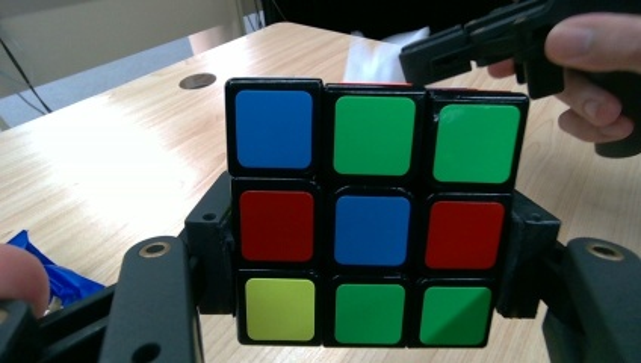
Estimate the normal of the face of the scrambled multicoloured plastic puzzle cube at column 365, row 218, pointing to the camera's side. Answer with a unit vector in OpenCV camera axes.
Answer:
[-0.02, 0.22, -0.98]
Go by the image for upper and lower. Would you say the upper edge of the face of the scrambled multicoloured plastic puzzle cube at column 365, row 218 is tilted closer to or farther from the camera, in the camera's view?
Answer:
closer
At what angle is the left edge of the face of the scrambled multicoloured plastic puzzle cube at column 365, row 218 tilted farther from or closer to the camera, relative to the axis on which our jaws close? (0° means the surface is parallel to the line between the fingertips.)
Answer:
1° farther
